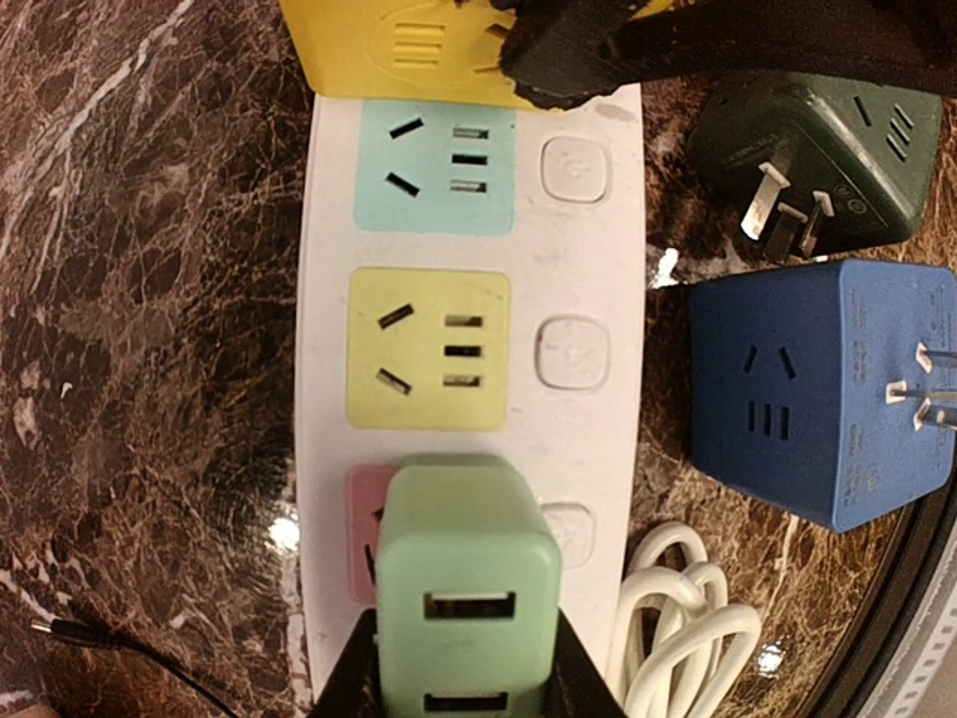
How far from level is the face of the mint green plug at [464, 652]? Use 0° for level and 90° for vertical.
3°

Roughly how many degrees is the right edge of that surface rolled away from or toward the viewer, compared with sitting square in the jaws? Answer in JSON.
{"direction": "away", "degrees": 4}

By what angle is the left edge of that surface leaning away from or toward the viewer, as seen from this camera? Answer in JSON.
{"direction": "toward", "degrees": 4}

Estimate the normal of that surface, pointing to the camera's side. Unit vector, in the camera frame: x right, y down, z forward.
(0.08, 0.03, -1.00)

